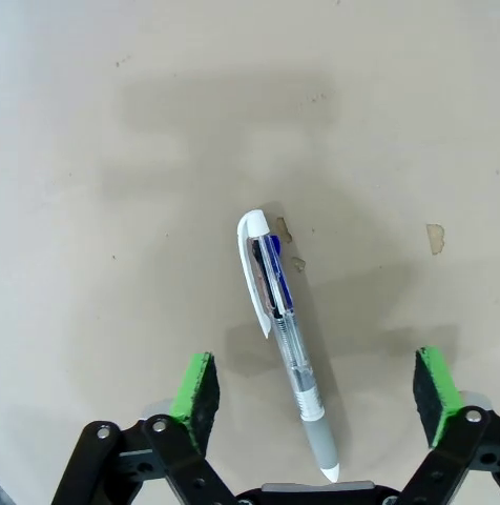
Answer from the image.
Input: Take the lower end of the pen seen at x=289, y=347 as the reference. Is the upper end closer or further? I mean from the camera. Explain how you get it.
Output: Ends: upper x=246, y=212; lower x=336, y=481
Axis, lower to upper (right, down, forward): (-0.30, -0.93, -0.22)
Result: Closer
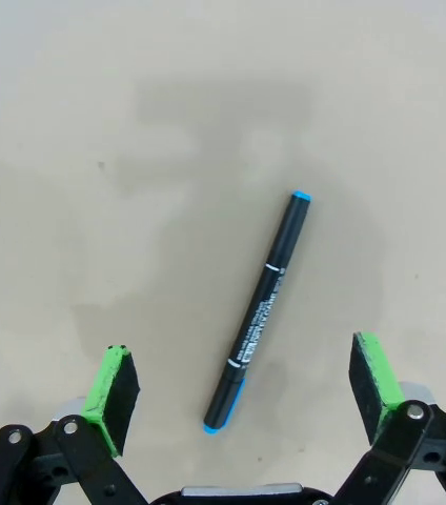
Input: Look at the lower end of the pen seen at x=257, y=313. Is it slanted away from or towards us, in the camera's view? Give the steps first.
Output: Ends: lower x=210, y=434; upper x=301, y=192
Axis, upper to lower (right, down, forward): (-0.31, 0.93, 0.21)
Result: Away from us
